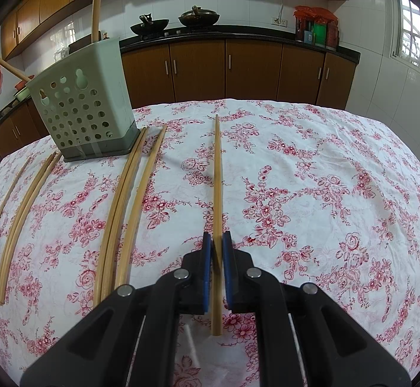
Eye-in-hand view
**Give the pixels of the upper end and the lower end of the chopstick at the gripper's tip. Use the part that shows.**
(x=217, y=114) and (x=216, y=335)

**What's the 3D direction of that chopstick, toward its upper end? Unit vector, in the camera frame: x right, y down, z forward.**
[0.03, -0.76, 0.65]

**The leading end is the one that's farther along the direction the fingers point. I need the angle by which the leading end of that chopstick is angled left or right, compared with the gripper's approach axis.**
Right by 1°.

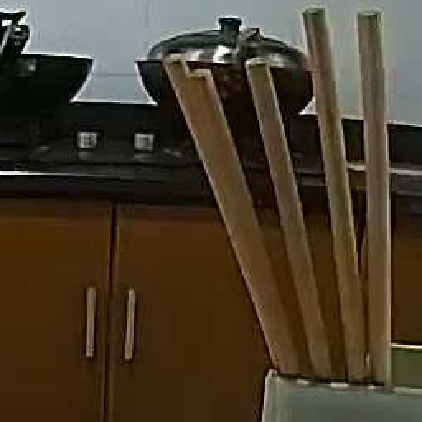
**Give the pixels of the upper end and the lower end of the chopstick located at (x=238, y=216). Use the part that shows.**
(x=181, y=56) and (x=290, y=378)

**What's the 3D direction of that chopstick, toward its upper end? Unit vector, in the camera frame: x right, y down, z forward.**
[-0.29, -0.83, -0.47]

